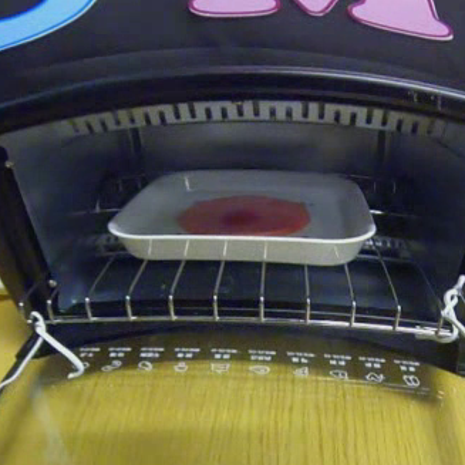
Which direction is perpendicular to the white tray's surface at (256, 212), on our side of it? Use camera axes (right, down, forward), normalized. (-0.02, -0.89, -0.45)
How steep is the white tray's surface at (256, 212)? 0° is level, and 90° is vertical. 3°
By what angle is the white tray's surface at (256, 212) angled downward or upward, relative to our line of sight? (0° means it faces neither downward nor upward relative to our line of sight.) 66° upward
